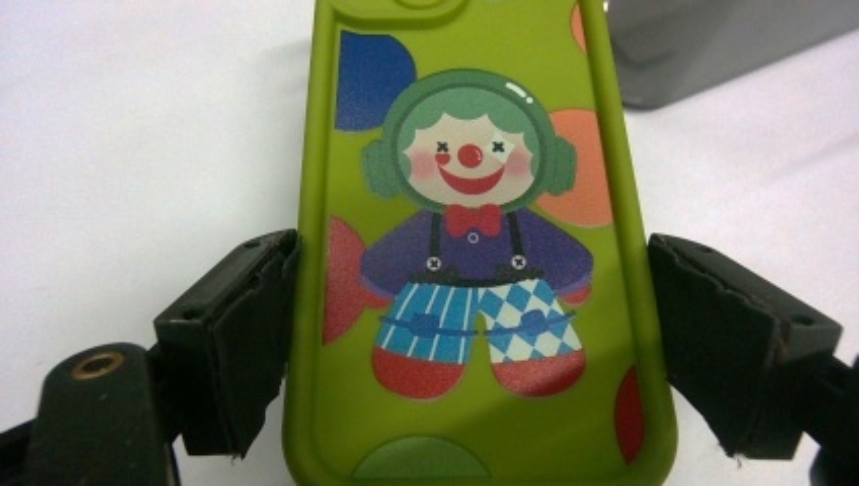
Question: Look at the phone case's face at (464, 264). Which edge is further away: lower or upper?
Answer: The upper edge

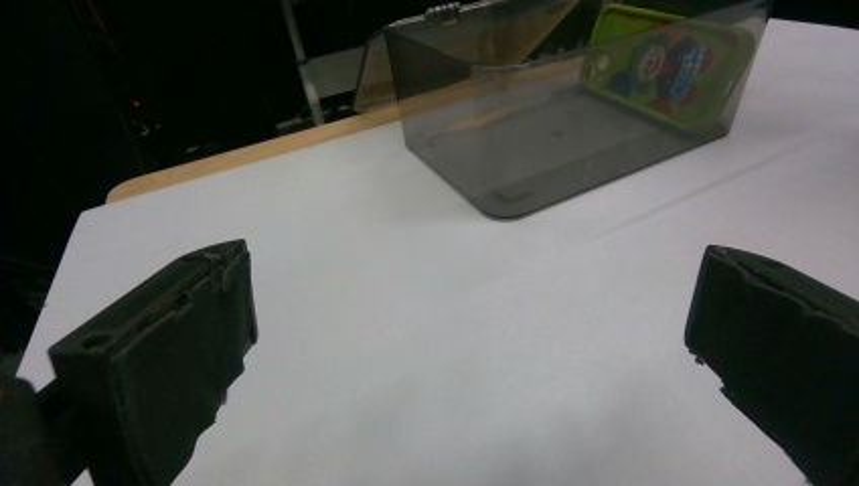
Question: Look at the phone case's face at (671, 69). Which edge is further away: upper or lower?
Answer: The lower edge

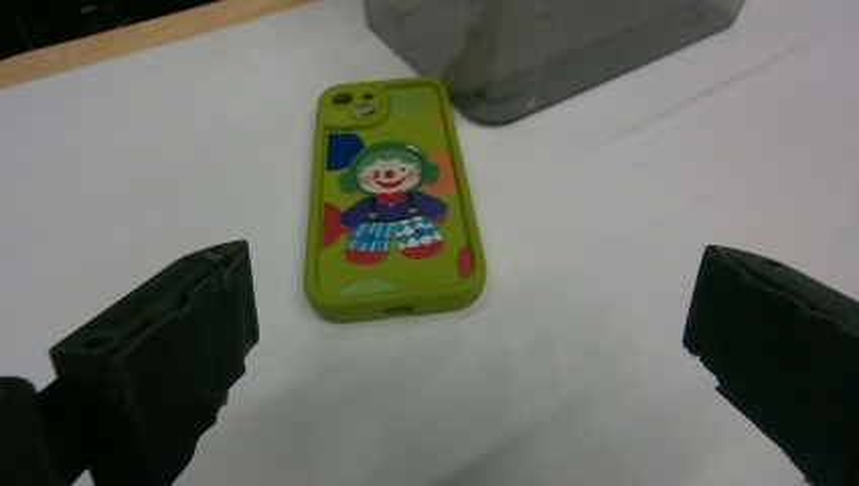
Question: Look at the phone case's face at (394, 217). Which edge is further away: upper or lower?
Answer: The upper edge

